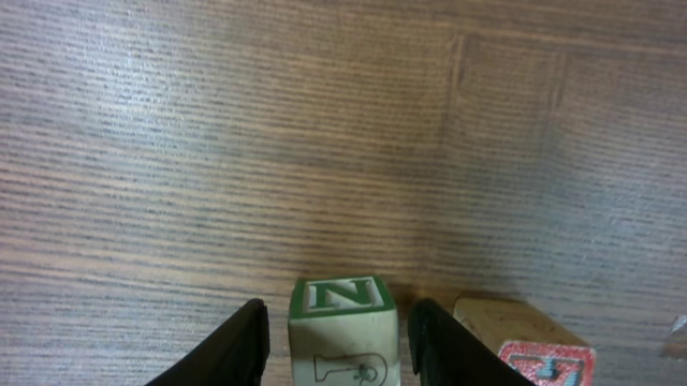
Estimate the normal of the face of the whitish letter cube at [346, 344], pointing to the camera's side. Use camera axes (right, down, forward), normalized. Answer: [0.09, 0.08, -0.99]
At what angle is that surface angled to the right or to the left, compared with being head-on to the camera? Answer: to the right by 6 deg
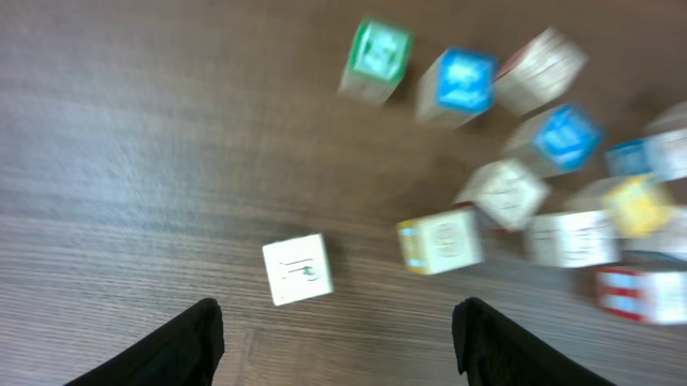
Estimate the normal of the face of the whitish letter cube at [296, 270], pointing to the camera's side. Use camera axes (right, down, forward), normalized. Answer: [0.09, -0.04, -0.99]
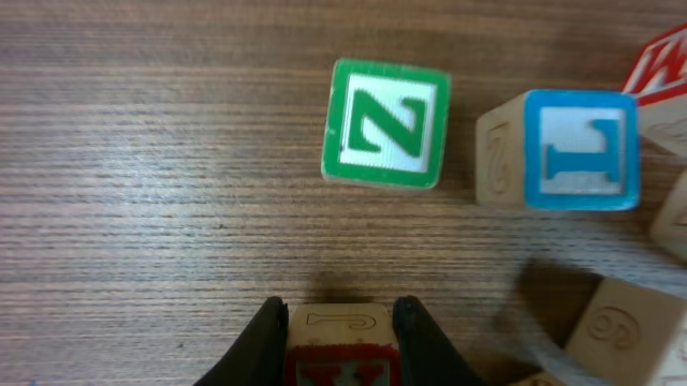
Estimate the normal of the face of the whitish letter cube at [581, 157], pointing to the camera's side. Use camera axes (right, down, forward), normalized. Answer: [-0.03, -0.04, -1.00]
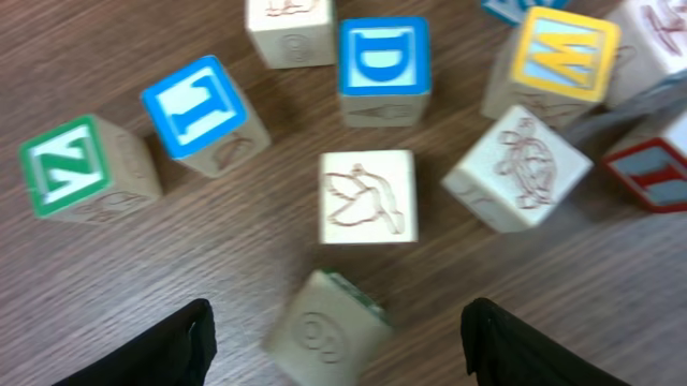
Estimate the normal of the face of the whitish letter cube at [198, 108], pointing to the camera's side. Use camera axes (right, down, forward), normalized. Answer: [-0.10, -0.15, -0.98]
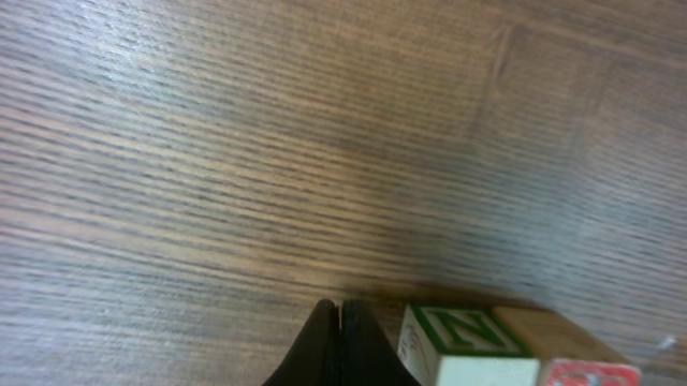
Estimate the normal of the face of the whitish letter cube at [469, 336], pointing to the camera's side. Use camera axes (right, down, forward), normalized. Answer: [0.10, -0.98, -0.18]
